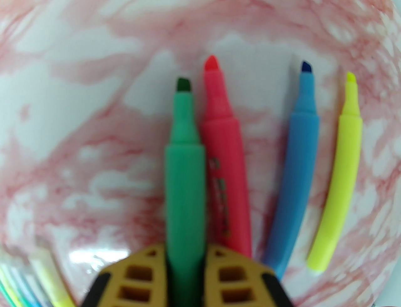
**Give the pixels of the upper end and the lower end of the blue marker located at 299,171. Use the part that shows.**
306,61 and 269,276

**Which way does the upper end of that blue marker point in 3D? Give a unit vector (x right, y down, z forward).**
(0.12, -0.99, -0.09)

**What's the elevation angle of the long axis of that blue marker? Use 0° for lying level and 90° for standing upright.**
2°

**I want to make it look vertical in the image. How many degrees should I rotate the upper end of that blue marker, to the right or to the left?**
Turn it 10° left

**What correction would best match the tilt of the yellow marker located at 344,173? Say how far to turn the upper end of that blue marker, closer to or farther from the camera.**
0°

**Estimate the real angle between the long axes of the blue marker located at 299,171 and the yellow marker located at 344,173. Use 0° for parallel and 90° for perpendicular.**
0°

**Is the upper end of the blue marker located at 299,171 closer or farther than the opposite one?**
Closer

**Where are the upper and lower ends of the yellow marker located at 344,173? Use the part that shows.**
350,72 and 313,270

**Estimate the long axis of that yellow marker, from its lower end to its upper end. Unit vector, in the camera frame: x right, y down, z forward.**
(0.12, -0.99, -0.10)

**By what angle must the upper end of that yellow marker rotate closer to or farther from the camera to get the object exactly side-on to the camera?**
Turn it 6° farther from the camera

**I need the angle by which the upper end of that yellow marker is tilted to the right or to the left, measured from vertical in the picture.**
11° right

